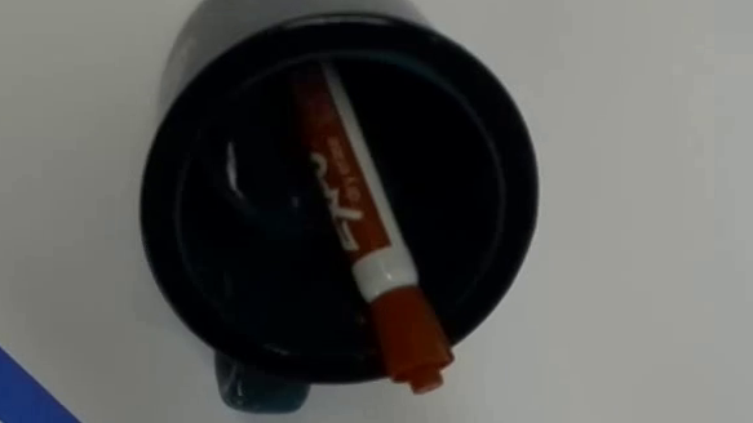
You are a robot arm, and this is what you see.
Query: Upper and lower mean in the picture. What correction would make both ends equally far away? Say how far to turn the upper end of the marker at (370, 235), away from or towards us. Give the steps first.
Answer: Ends: upper (308, 71); lower (430, 391)
Axis, lower to upper (right, down, forward): x=-0.35, y=-0.88, z=0.32
Result: turn it 18° towards us
